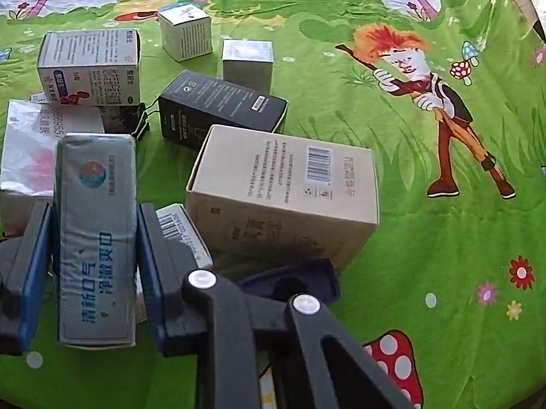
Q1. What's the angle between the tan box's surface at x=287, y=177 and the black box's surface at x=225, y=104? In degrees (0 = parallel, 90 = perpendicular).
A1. 0 degrees

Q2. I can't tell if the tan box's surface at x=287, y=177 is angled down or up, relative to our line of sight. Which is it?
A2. up

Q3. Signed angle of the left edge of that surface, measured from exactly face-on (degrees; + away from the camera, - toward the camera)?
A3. -13

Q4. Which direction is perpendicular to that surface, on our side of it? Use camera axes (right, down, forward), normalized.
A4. (0.16, -0.56, -0.81)

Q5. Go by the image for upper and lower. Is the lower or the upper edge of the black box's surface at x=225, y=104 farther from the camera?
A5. upper

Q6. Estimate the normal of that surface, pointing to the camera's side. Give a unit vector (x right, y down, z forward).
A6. (0.16, -0.56, -0.81)

